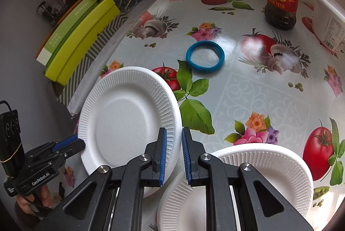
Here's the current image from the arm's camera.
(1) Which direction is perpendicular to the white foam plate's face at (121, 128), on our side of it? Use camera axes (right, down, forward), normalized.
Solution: [-0.36, -0.22, -0.91]
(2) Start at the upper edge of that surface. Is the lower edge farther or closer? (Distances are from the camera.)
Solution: Closer.
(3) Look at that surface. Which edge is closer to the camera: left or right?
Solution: The right edge.
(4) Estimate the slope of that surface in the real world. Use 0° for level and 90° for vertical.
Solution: 3°.
